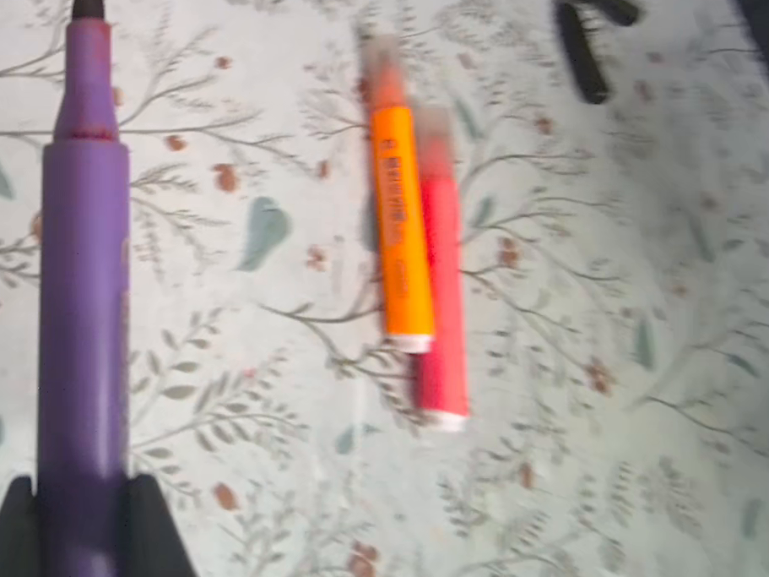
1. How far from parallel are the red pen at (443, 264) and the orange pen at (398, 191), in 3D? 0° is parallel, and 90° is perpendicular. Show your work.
Ends: lower (452, 432); upper (434, 107)
Axis, upper to lower (right, down, forward): x=-0.02, y=0.96, z=-0.27
Other ends: upper (382, 34); lower (413, 353)
Other axis, lower to upper: x=-0.04, y=-0.99, z=0.17
Result: 7°.
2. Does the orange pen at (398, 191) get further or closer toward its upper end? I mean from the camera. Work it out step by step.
Ends: upper (382, 34); lower (413, 353)
Axis, lower to upper (right, down, forward): x=-0.04, y=-0.99, z=0.17
Result: Further.
